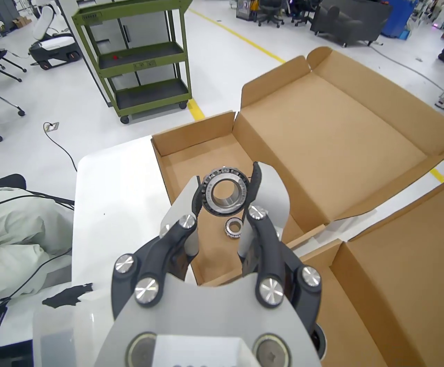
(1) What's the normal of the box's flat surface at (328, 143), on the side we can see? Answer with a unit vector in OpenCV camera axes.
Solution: (-0.29, -0.38, -0.88)
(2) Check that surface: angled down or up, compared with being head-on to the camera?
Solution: up
